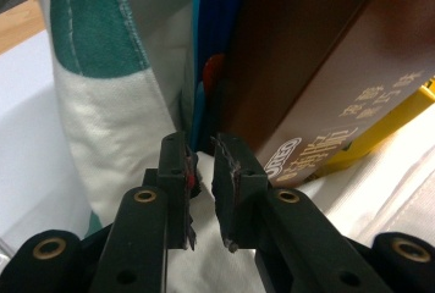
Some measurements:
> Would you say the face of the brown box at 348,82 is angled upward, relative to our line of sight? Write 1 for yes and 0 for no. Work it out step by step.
Normal (right, down, forward): [0.30, 0.81, -0.51]
Result: 0
